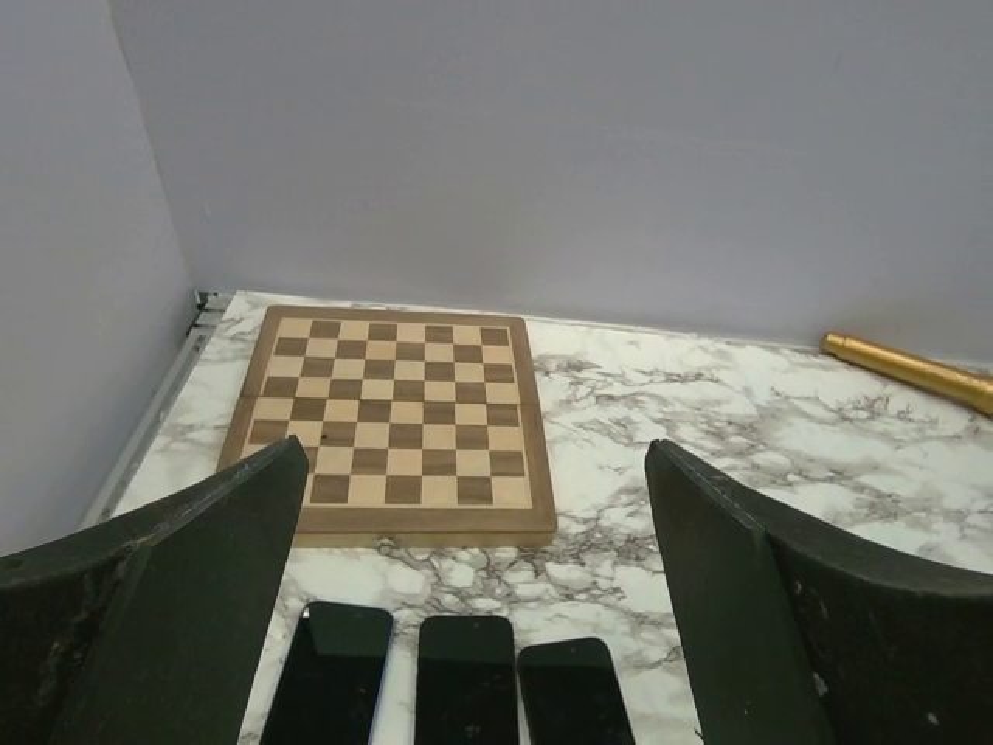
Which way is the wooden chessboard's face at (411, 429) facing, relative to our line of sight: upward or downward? Upward
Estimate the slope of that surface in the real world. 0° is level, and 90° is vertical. 3°
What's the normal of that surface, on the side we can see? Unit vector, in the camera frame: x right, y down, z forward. (0.11, -0.72, -0.69)
